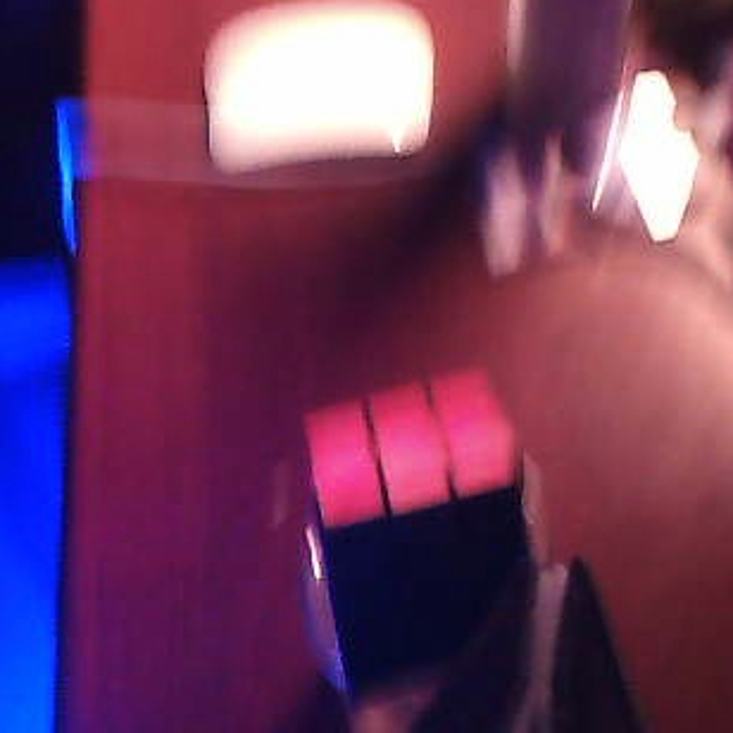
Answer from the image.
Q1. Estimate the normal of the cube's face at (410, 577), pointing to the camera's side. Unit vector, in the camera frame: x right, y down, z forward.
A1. x=0.11, y=0.33, z=-0.94

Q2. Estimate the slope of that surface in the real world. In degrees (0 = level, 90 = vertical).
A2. 50 deg

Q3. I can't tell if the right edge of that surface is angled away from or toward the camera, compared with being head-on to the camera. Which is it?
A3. Away from the camera

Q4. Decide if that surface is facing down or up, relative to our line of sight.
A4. Down

